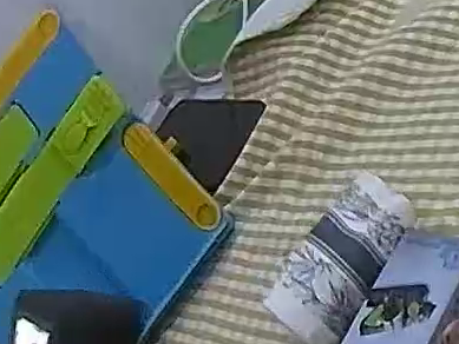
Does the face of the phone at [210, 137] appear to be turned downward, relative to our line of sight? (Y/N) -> N
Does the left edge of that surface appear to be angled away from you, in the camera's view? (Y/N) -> Y
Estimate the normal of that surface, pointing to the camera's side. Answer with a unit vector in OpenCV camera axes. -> x=-0.70, y=-0.55, z=-0.45
